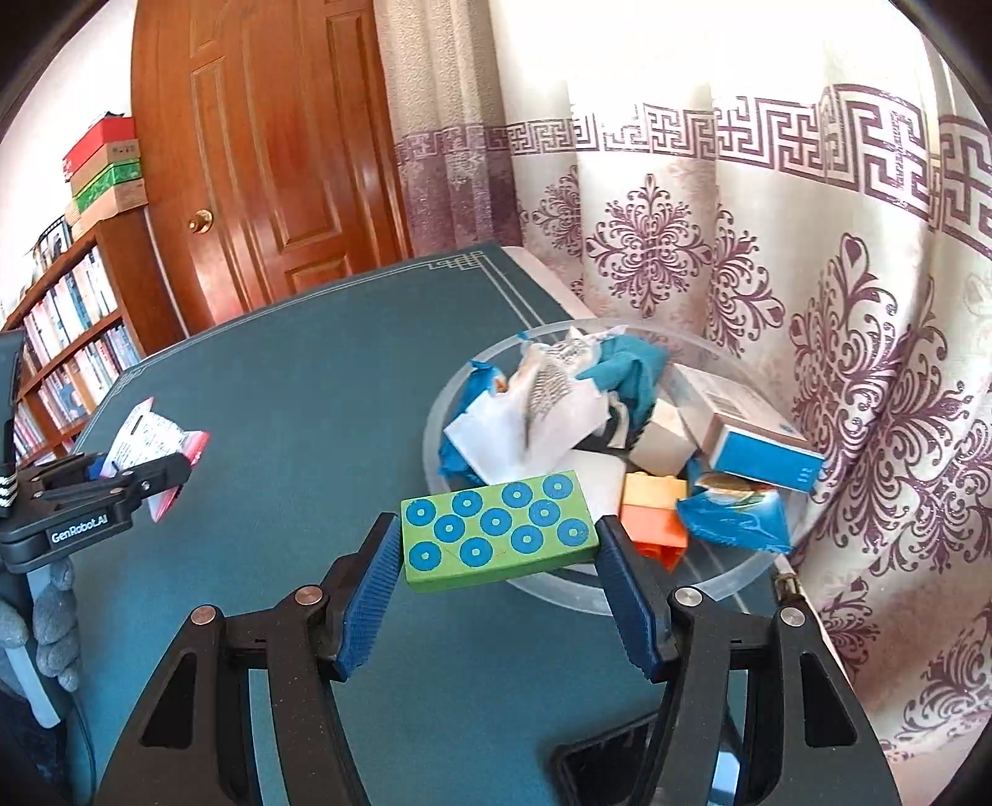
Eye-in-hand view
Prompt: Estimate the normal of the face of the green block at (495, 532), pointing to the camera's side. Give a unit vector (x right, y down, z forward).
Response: [-0.06, -0.67, -0.74]

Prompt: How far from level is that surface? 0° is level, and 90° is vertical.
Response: 8°

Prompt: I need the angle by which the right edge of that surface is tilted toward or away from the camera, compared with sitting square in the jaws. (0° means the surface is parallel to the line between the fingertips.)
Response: toward the camera by 3°

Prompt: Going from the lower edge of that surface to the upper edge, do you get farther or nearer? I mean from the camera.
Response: farther

